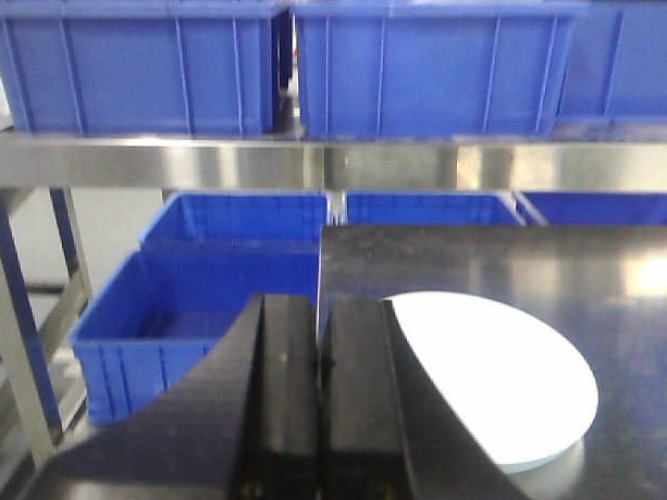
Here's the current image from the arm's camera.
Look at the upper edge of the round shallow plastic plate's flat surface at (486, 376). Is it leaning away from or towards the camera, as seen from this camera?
Away from the camera.
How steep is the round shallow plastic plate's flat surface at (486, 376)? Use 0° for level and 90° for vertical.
1°.
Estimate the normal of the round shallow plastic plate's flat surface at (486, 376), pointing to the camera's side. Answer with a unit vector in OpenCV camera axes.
x=0.03, y=-0.88, z=-0.46
